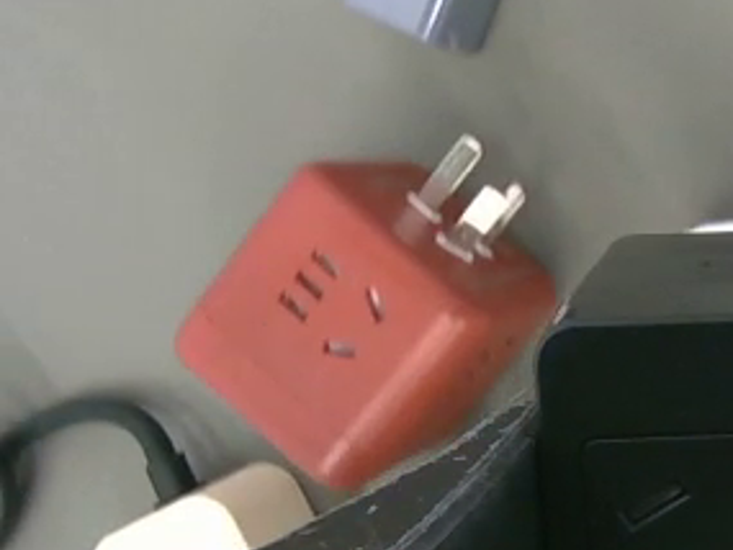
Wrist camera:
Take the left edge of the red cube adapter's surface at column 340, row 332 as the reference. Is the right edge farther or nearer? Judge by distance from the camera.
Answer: Nearer
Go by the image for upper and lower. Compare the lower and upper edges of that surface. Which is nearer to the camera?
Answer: The upper edge
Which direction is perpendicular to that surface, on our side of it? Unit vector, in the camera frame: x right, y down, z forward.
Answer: [-0.51, 0.12, -0.85]
